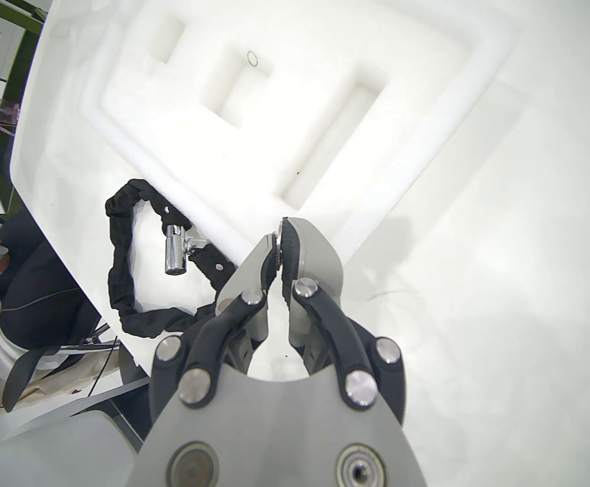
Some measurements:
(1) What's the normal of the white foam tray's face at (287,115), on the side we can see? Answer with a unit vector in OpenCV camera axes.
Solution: [-0.30, 0.15, -0.94]
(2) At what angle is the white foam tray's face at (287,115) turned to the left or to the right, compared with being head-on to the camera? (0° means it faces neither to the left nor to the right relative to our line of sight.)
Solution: 21° to the left.
